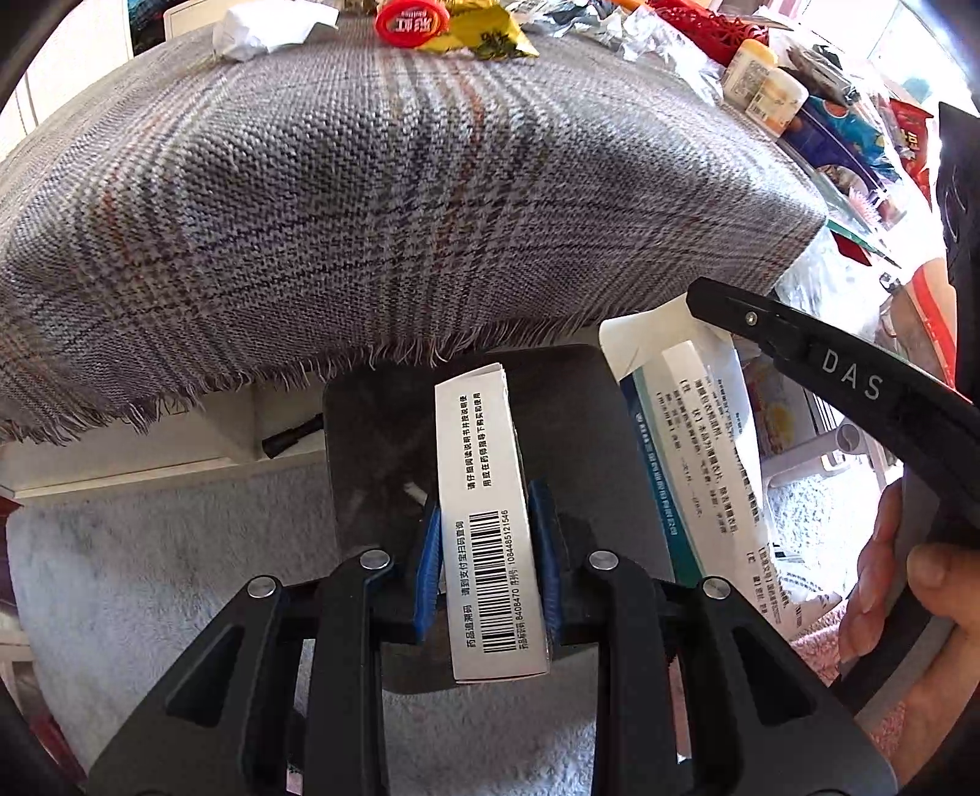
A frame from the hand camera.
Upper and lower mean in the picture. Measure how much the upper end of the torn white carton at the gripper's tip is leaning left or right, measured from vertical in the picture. 6 deg left
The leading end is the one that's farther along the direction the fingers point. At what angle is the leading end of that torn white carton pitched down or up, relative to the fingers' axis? 36 deg up
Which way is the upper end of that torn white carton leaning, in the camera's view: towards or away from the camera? Away
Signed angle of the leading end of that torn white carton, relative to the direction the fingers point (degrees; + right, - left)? -7
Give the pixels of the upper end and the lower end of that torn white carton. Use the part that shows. x=471, y=366 and x=501, y=679
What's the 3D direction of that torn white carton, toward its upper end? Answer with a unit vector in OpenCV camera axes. (-0.09, -0.79, 0.61)
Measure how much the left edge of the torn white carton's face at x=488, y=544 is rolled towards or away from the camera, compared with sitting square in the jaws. 13 deg away
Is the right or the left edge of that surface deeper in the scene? Left
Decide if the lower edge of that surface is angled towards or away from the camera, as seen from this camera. Towards
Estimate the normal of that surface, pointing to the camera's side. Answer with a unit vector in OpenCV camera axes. (-0.21, -0.58, -0.78)
